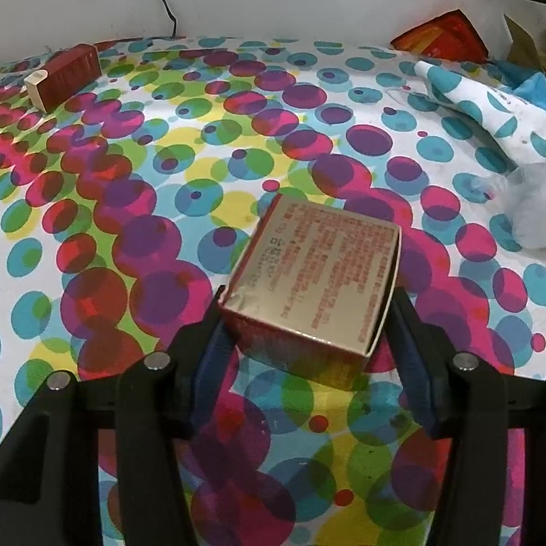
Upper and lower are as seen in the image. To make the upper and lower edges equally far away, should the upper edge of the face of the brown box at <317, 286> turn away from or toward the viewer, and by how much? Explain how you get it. Normal (right, down, forward): (-0.08, -0.46, -0.88)
Result: turn it toward the viewer by 25 degrees
